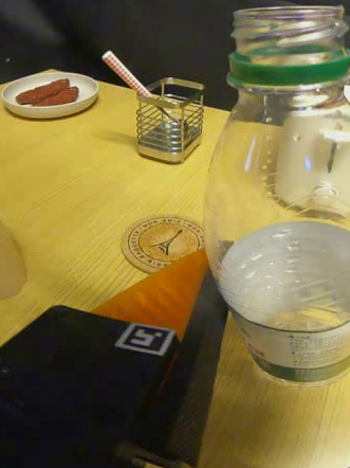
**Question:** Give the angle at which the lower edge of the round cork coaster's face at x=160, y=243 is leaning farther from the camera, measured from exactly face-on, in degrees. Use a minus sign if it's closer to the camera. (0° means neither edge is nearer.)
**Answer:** -43

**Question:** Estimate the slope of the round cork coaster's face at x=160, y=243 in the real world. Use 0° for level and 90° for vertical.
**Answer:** 3 degrees

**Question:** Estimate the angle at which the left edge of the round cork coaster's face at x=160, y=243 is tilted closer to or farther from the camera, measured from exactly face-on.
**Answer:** farther from the camera by 7 degrees

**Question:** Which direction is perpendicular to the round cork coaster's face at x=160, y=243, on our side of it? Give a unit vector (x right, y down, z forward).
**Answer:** x=-0.06, y=-0.70, z=-0.71

